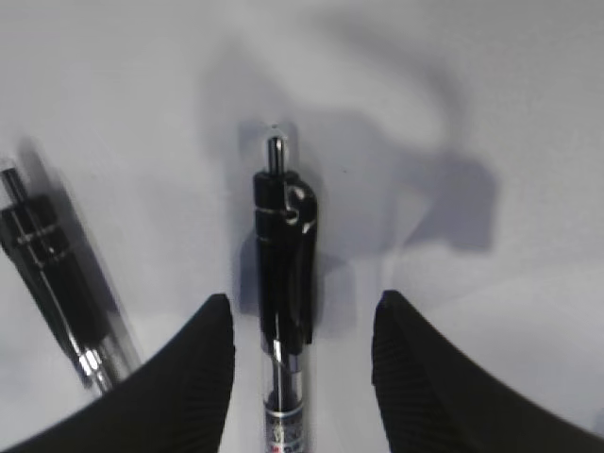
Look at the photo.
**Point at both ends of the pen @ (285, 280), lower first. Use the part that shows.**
(283, 452) and (286, 127)

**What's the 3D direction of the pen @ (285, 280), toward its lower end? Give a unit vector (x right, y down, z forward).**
(-0.02, 0.94, 0.33)

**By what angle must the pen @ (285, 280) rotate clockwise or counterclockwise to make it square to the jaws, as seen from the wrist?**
Turn it 1° counterclockwise

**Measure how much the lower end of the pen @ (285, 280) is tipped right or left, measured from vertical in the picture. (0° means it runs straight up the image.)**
1° left

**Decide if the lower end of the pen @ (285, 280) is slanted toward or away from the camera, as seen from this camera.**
Away from the camera

